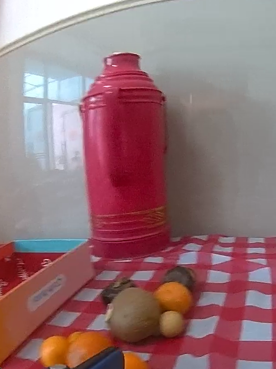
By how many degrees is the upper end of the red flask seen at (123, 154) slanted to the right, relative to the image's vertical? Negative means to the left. -1
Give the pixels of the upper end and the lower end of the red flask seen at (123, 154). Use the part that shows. (124, 53) and (129, 257)
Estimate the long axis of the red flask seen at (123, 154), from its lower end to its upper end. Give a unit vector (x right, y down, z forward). [-0.05, -0.99, -0.12]
